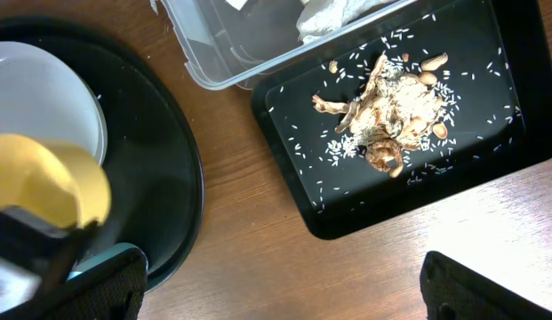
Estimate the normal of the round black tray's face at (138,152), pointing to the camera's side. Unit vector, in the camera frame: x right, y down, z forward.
x=-0.10, y=0.24, z=-0.97
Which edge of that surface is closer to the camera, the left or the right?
Right
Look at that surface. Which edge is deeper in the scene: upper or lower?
Lower
